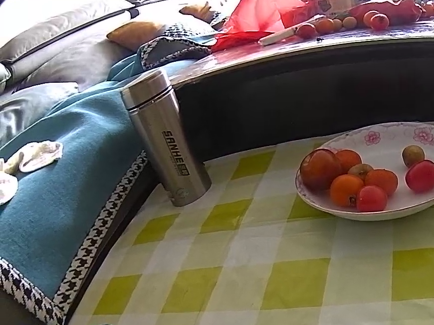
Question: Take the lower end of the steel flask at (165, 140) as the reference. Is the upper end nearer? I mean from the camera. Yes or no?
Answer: yes

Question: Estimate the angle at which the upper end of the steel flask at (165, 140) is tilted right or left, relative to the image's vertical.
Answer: left by 23 deg

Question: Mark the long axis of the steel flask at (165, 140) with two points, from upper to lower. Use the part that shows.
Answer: (140, 77) and (193, 202)

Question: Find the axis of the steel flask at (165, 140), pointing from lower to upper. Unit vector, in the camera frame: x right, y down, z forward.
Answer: [-0.38, -0.86, -0.34]

